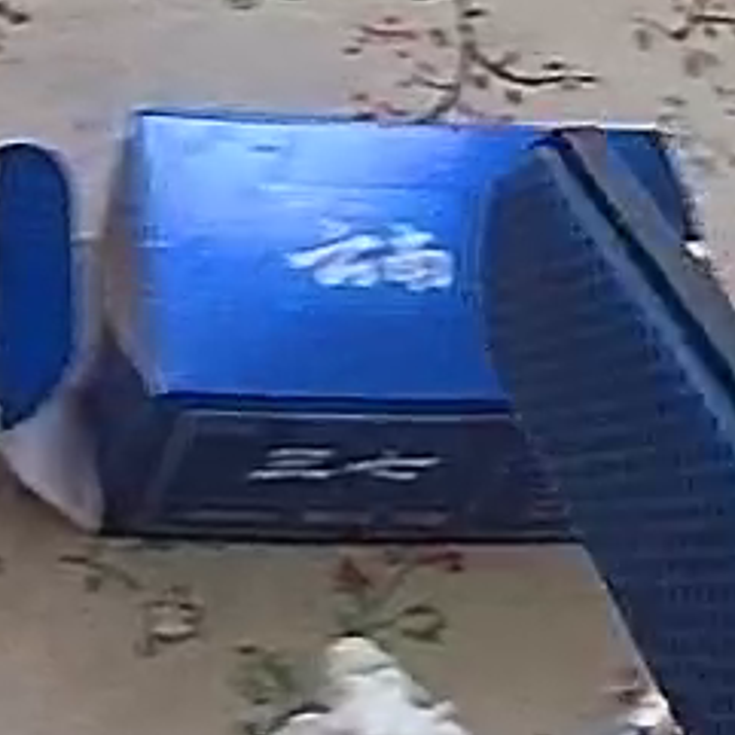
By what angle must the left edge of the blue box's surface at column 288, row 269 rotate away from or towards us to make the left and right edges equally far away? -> turn it 21 deg away from us
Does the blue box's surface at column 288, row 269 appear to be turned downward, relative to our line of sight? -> no
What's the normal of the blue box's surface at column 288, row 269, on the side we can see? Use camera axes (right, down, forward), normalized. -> (0.35, -0.47, -0.81)
